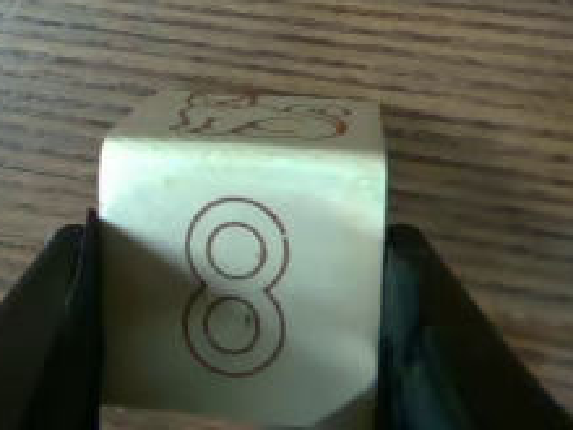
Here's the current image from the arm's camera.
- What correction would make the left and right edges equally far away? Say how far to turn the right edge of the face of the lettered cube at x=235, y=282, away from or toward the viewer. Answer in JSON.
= {"turn": "away", "degrees": 6}
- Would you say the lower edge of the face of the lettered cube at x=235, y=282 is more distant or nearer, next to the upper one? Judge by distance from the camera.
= more distant
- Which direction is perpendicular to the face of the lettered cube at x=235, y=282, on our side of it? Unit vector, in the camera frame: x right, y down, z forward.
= [-0.05, 0.29, -0.96]
